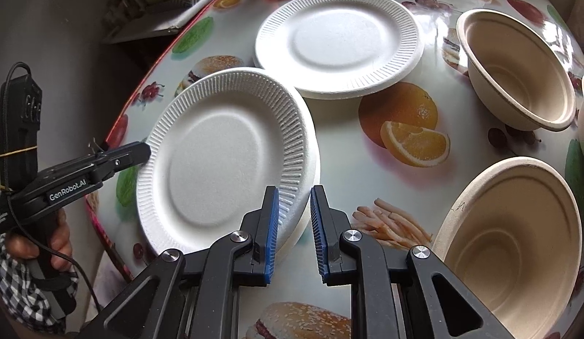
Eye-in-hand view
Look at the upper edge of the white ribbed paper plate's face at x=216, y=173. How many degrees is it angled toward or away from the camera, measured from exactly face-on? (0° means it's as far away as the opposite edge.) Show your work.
Normal (right, down, forward): [-0.30, -0.28, -0.91]
Result: 19° away
